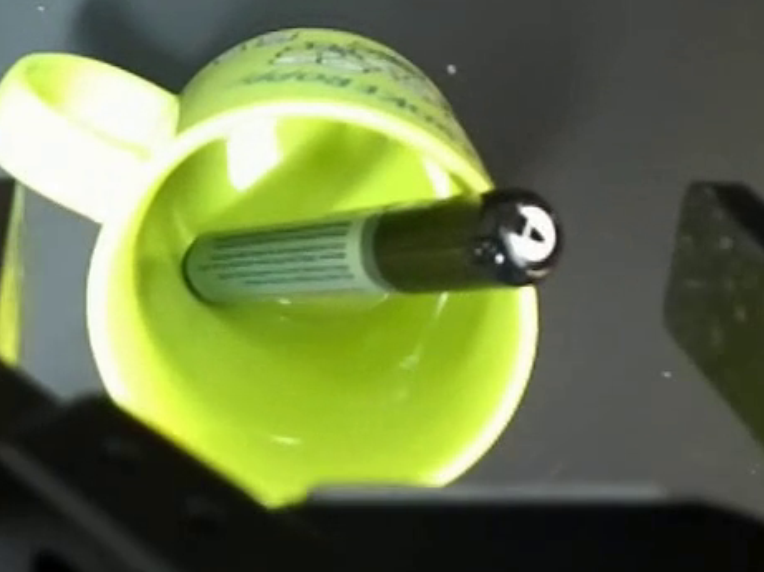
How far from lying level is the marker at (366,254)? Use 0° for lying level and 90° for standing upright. 50°
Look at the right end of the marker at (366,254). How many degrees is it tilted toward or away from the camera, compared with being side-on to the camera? toward by 57°
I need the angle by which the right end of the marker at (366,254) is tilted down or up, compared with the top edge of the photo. up by 5°
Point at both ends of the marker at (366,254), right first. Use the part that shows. (560,236) and (183,272)
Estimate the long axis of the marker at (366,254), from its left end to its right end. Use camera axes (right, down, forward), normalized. x=0.58, y=-0.04, z=-0.81
